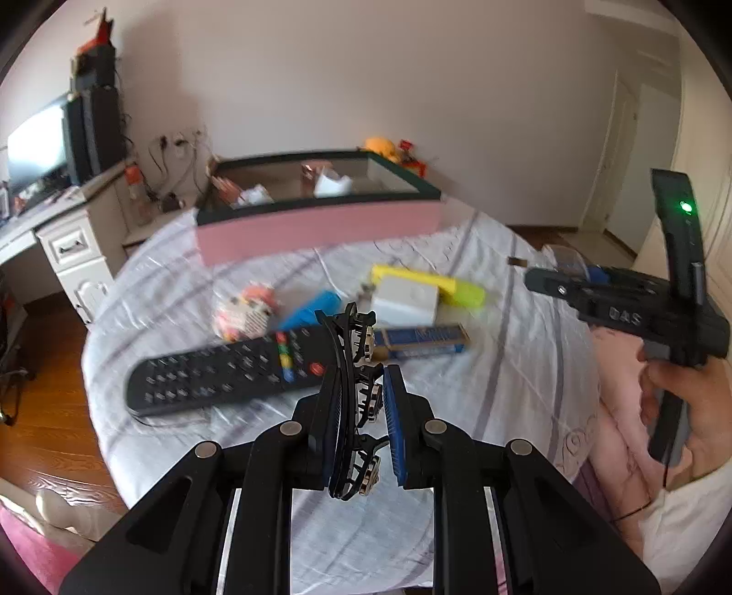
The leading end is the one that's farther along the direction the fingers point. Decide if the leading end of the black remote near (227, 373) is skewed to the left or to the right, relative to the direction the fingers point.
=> to the right
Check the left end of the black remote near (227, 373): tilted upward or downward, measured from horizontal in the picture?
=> downward
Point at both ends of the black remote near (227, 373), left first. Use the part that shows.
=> (123, 392) and (333, 350)
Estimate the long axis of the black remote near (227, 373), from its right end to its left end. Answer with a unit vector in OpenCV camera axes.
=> x=-0.94, y=0.21, z=-0.26
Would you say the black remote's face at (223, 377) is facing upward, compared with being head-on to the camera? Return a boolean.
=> true
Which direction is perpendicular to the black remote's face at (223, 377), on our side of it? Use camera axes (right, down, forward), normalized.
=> x=0.08, y=-0.63, z=-0.77
